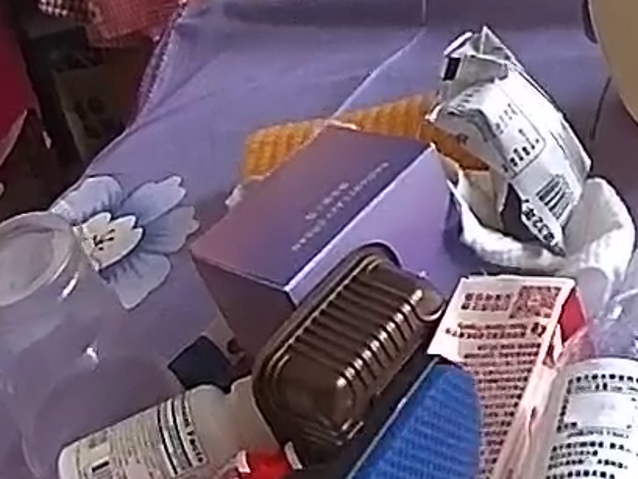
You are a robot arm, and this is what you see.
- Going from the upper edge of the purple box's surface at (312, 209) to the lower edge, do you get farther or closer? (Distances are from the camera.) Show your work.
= Normal (right, down, forward): [-0.38, -0.76, -0.53]
Result: closer
